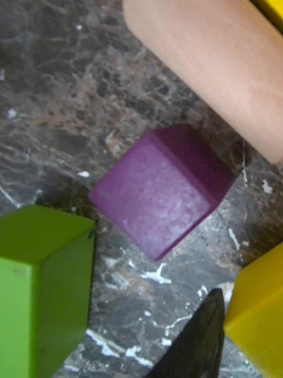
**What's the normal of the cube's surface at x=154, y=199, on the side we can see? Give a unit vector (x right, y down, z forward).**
[-0.49, 0.31, -0.81]

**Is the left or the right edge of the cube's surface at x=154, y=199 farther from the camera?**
left

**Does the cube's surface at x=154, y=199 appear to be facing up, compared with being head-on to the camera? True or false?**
false

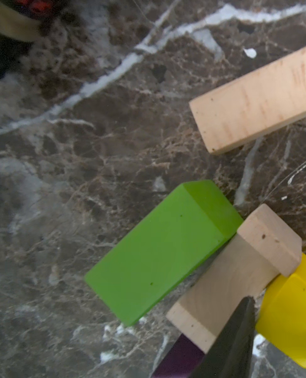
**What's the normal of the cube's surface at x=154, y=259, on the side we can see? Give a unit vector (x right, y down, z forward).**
[-0.59, 0.11, -0.80]

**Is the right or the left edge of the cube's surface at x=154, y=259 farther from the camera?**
left

